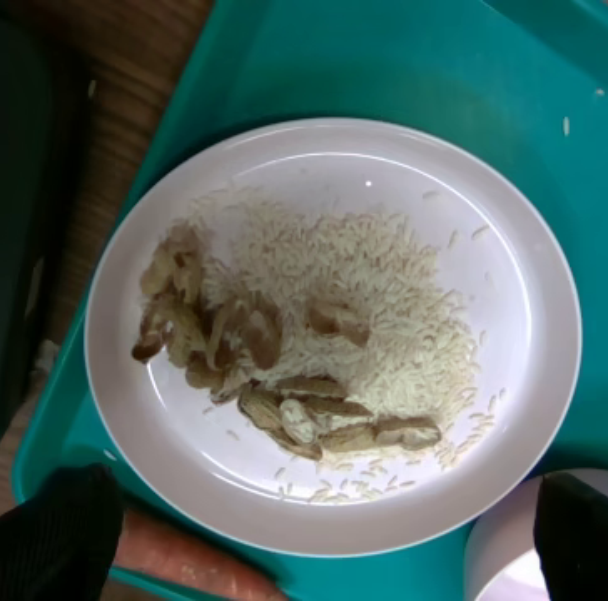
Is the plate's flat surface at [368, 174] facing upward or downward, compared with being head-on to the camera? Downward.
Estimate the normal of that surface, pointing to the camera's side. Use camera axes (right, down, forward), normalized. [-0.02, 0.37, -0.93]
